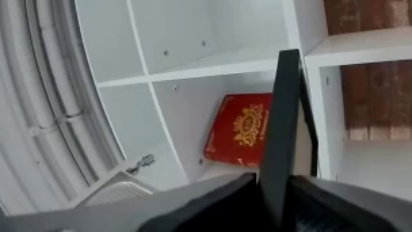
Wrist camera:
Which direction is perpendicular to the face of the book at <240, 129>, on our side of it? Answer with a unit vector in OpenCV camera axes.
(-0.58, -0.48, -0.66)
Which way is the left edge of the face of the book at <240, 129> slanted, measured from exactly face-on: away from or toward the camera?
away
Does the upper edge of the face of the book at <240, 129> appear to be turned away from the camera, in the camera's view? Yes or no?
yes
